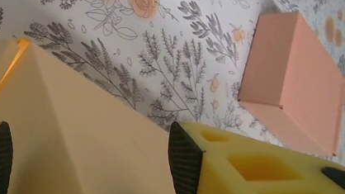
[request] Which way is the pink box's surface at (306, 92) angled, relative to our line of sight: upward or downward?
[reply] down
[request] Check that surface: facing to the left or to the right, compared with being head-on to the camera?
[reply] right
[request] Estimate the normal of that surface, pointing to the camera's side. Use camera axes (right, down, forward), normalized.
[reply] x=0.77, y=0.13, z=-0.63
